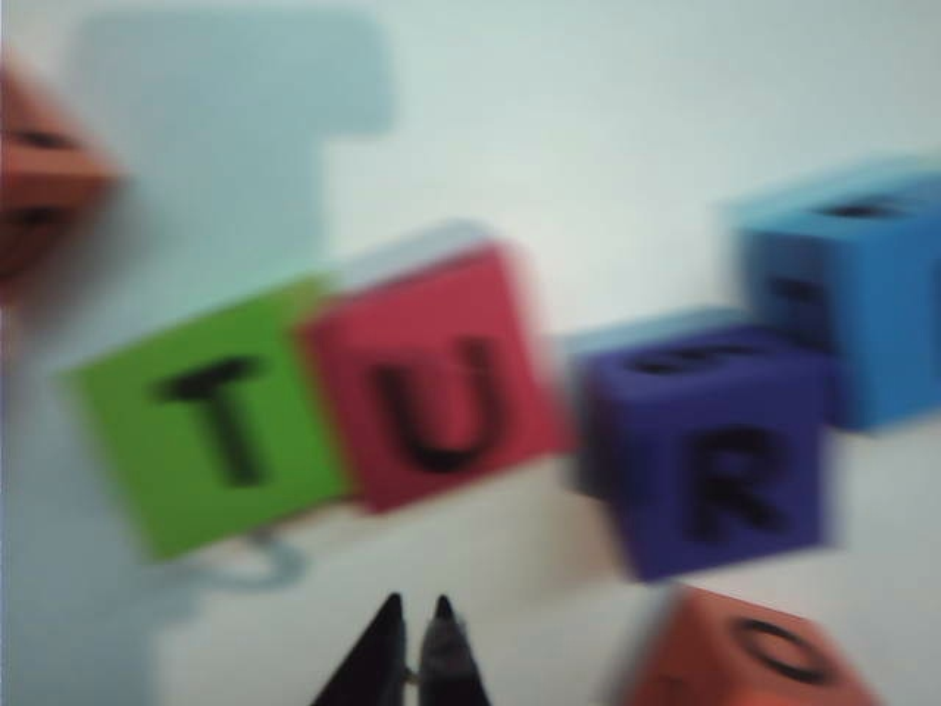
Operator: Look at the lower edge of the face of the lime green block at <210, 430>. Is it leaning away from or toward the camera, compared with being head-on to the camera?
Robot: Away.
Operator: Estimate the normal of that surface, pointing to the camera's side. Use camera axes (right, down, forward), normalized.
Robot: x=0.01, y=0.20, z=-0.98
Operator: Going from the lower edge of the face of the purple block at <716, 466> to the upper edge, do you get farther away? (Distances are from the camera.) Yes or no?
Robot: No.
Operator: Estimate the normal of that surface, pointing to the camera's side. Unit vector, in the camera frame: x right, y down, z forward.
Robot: x=0.04, y=0.26, z=-0.96
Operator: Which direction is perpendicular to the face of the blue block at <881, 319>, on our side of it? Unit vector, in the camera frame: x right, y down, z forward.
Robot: x=0.01, y=0.24, z=-0.97
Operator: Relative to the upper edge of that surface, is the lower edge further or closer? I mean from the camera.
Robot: Further.
